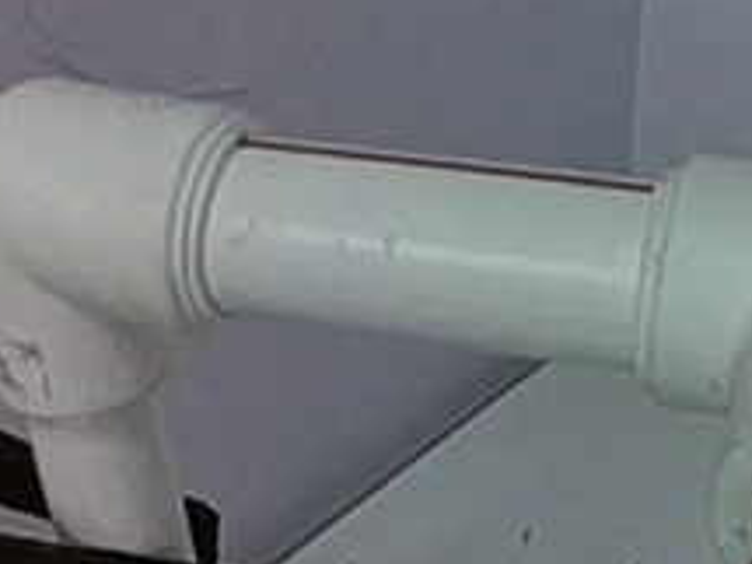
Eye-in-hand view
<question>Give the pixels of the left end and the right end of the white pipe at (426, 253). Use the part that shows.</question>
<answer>(207, 223) and (646, 282)</answer>
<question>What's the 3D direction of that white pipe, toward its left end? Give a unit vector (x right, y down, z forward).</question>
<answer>[-0.92, -0.13, 0.37]</answer>
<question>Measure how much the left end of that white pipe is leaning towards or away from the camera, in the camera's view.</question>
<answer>away from the camera by 20°</answer>
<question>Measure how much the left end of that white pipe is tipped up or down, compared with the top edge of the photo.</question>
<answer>up by 8°</answer>
